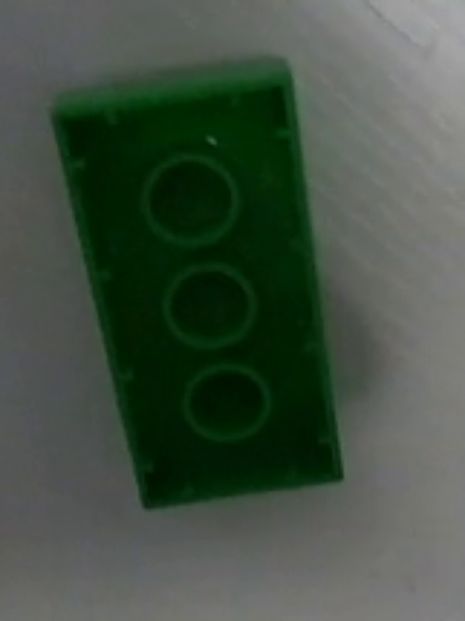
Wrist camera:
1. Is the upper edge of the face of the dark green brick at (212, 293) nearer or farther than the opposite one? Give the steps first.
Normal (right, down, forward): (0.07, 0.43, -0.90)
Result: Nearer.
